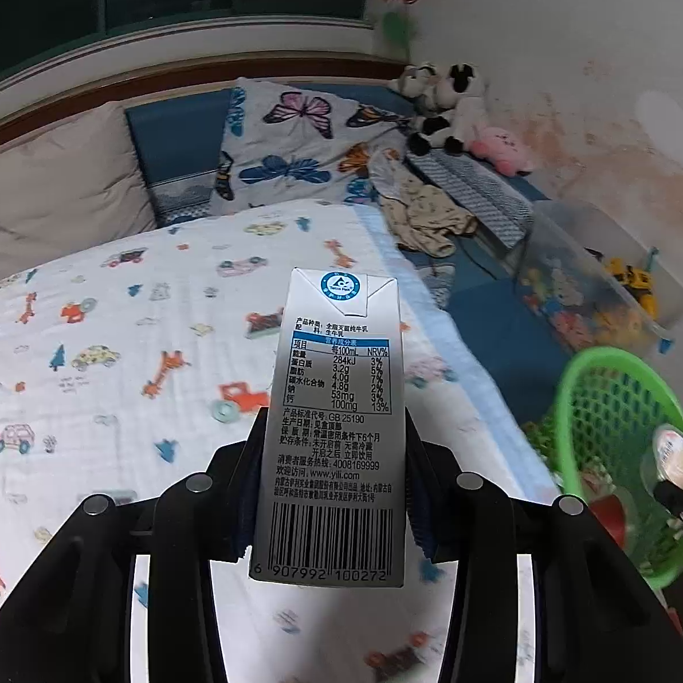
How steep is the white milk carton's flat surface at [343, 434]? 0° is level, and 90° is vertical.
4 deg

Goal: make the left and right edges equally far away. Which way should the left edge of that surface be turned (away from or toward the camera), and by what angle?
turn it 8 deg away from the camera

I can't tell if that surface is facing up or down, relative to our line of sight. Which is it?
up

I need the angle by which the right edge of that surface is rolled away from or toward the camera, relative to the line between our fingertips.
5 deg away

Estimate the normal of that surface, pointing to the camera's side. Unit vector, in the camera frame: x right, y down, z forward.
x=0.12, y=-0.58, z=-0.81

